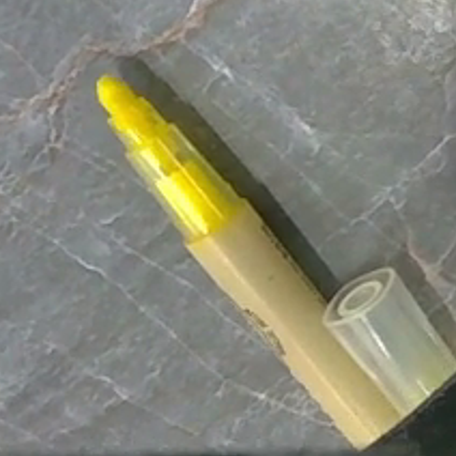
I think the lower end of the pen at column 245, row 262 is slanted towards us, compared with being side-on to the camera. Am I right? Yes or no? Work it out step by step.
Ends: lower column 379, row 437; upper column 103, row 76
Axis, upper to lower (right, down, forward): (0.57, 0.80, 0.16)
Result: No
